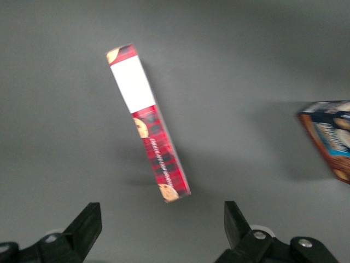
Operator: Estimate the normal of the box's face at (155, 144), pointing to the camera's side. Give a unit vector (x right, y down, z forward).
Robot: [0.04, 0.07, -1.00]
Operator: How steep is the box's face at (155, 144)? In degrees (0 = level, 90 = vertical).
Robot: 2 degrees
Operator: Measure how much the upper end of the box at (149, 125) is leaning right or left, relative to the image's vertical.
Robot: Left by 22 degrees
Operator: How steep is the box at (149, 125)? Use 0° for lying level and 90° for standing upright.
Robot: 0 degrees
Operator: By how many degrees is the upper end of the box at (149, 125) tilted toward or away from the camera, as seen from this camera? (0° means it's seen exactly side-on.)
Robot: Toward by 1 degree
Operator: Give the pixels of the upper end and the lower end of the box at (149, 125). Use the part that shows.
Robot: (118, 47) and (178, 199)
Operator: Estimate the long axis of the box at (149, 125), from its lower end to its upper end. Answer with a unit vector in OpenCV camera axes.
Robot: [-0.36, -0.93, -0.08]
